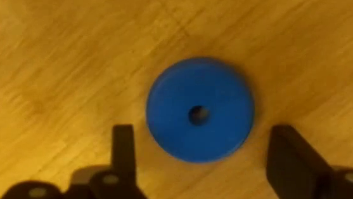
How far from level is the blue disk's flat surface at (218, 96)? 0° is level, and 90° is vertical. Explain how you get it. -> Normal (right, down, forward): x=-0.04, y=0.20, z=-0.98
Up: x=-0.05, y=0.25, z=-0.97
Result: 3°
